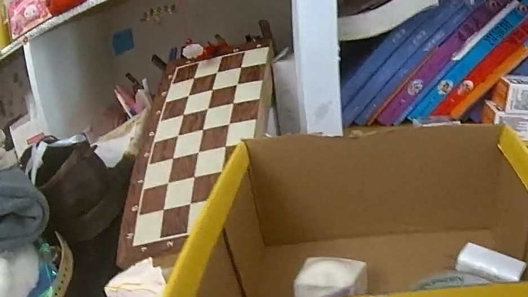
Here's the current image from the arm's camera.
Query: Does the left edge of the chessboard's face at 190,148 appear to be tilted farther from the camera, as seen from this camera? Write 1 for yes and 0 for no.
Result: 1
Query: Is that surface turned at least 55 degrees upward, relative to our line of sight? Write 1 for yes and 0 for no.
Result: 0
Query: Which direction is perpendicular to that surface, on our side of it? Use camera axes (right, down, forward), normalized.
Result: (-0.24, -0.61, -0.76)
